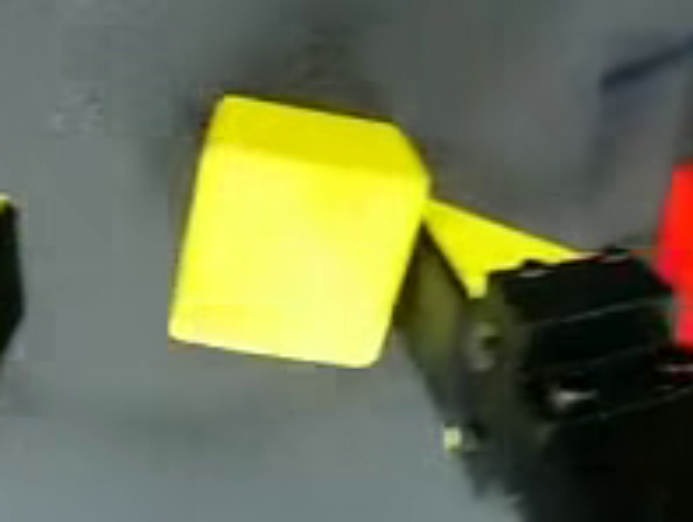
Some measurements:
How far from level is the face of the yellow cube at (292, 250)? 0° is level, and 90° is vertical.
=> 1°
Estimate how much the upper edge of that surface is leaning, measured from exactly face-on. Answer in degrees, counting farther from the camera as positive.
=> -25
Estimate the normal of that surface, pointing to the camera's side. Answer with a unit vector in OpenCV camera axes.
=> (0.09, 0.43, -0.90)
